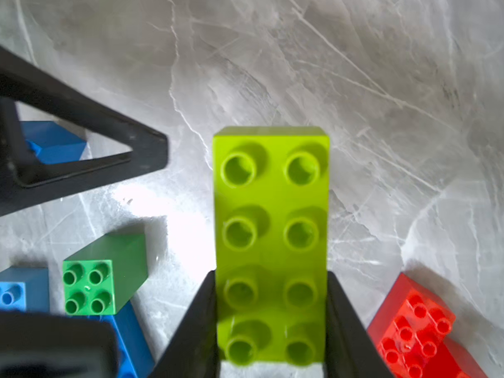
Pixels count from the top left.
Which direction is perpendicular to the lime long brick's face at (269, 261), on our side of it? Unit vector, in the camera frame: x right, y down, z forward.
[-0.11, 0.29, -0.95]

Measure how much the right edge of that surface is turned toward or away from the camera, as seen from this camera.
3° toward the camera

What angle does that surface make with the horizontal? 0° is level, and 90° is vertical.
4°

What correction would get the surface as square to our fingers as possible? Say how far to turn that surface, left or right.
turn it 2° right

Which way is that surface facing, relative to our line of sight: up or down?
down

